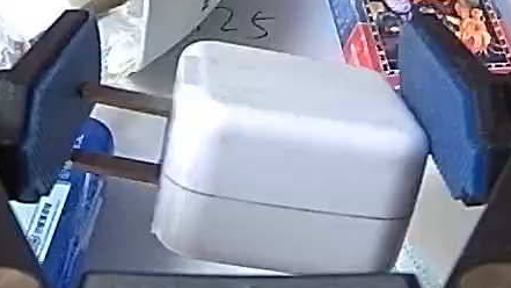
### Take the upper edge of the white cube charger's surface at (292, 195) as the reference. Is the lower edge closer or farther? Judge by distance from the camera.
farther

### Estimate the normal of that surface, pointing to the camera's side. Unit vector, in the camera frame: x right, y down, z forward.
(-0.06, 0.44, -0.90)

